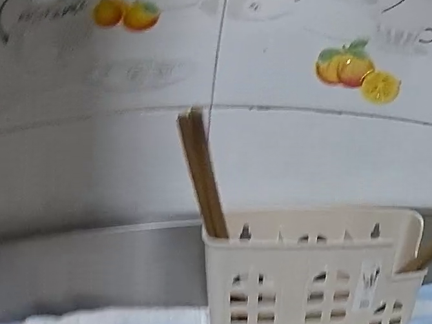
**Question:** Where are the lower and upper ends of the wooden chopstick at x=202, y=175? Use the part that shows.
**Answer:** x=219, y=240 and x=187, y=109

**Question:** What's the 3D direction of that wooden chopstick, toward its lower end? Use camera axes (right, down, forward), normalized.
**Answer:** (0.19, 0.80, 0.56)

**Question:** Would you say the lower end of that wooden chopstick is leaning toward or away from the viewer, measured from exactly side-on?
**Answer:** away

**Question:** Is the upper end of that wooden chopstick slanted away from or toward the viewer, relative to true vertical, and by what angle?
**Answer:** 20 degrees toward

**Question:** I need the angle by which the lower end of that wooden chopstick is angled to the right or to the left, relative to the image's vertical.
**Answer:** 14 degrees right

